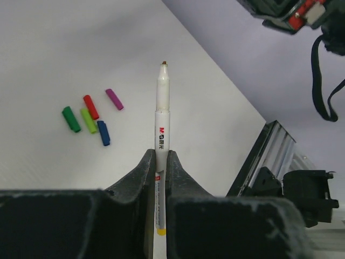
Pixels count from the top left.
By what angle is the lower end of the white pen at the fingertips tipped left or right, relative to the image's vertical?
2° left.
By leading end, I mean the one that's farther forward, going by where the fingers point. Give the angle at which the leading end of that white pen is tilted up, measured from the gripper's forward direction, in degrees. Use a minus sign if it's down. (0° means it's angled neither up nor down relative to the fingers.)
52
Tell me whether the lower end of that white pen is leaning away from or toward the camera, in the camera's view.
Away from the camera.
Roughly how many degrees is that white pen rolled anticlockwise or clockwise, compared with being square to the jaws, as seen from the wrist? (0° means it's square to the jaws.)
4° clockwise.
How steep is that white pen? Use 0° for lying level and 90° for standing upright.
35°.
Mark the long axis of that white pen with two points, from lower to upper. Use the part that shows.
[158, 234] and [165, 61]
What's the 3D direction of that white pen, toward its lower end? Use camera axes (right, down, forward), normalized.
[-0.04, 0.98, 0.20]
